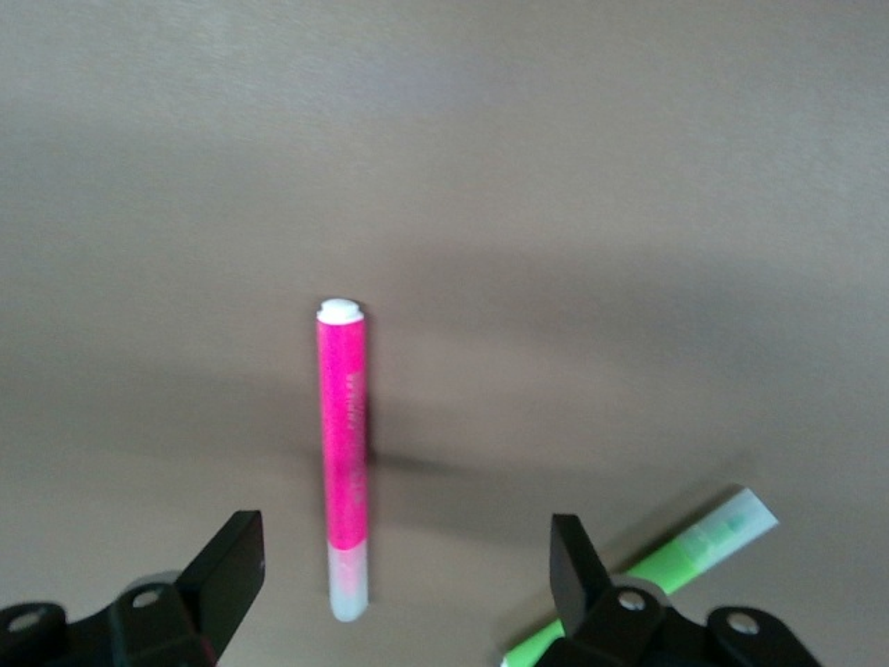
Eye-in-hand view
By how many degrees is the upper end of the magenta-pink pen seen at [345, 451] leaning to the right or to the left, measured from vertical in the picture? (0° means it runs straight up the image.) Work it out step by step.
Ends: upper [340, 299]; lower [350, 620]
Result: 2 degrees left
